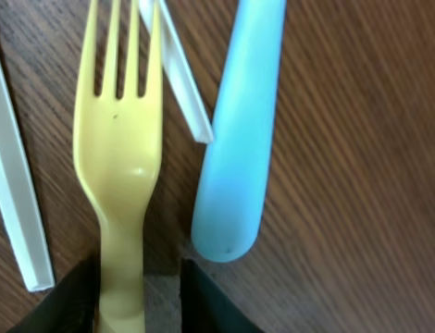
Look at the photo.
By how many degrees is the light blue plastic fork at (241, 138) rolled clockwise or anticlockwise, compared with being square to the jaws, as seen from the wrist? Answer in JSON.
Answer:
{"direction": "clockwise", "degrees": 7}
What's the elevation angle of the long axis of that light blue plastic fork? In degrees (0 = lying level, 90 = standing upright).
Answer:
1°
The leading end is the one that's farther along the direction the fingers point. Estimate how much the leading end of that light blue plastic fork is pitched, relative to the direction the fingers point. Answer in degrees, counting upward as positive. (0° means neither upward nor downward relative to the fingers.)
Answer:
72
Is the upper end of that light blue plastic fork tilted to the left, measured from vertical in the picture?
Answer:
no
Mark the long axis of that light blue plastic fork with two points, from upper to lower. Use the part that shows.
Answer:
(263, 0) and (220, 262)
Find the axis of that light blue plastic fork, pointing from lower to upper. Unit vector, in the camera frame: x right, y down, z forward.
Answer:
[0.15, -0.98, -0.10]
